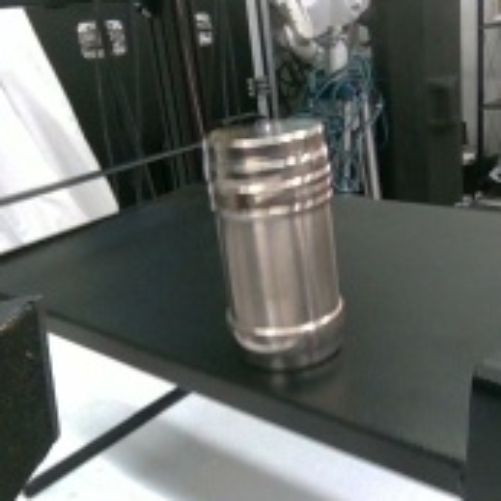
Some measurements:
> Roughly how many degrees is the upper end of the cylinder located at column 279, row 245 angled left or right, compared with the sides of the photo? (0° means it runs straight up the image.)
Left by 8 degrees
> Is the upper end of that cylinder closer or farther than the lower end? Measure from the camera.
Closer
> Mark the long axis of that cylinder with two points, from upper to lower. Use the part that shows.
column 260, row 119 and column 297, row 369
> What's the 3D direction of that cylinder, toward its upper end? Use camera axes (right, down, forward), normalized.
(-0.15, -0.94, -0.30)
